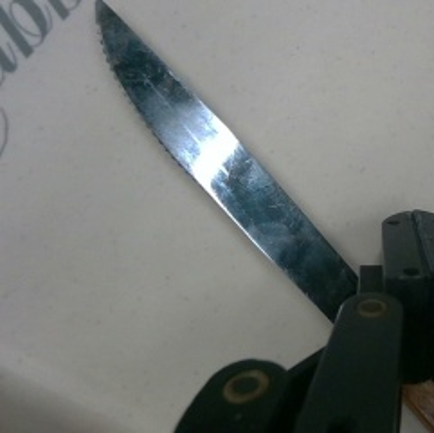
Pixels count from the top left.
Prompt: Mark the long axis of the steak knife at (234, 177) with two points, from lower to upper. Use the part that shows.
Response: (347, 305) and (84, 8)

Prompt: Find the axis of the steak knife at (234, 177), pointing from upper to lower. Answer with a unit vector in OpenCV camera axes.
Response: x=0.62, y=0.75, z=-0.21

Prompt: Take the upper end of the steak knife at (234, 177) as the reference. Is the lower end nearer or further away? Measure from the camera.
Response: nearer

